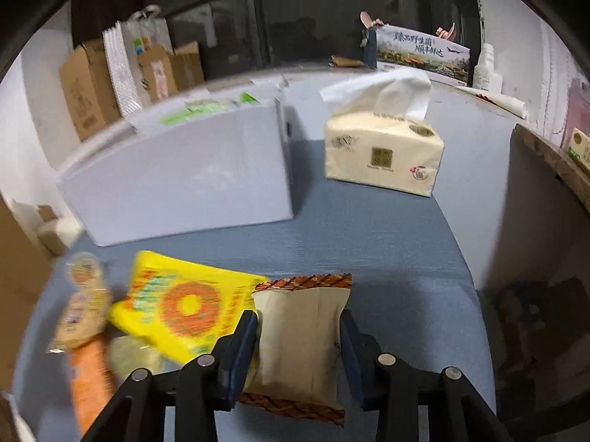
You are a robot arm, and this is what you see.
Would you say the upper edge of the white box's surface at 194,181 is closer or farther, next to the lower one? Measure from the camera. closer
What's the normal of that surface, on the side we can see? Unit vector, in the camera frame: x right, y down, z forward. x=0.04, y=0.65, z=-0.76
